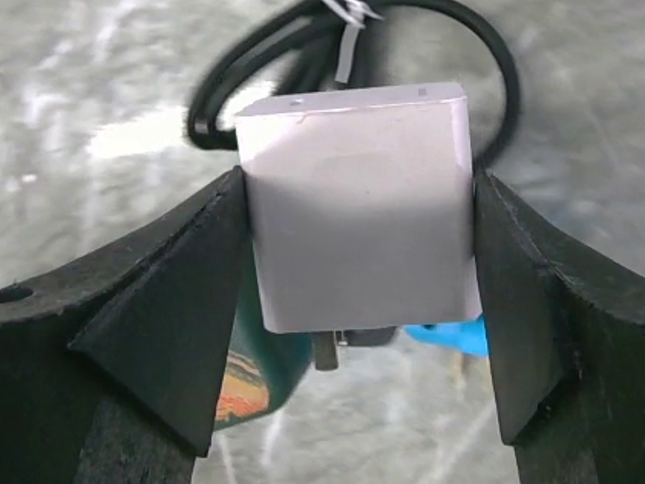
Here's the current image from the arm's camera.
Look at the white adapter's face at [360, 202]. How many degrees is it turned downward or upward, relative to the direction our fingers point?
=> up by 37 degrees
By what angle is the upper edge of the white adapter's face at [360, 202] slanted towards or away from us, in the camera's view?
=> towards by 22 degrees
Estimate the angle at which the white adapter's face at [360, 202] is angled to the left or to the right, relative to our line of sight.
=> left by 3 degrees
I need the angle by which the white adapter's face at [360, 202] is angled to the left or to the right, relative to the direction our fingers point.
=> left by 1 degree
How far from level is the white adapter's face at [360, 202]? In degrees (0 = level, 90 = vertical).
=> 16 degrees
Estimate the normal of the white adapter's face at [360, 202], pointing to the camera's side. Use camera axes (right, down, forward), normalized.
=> (-0.11, 0.43, -0.90)
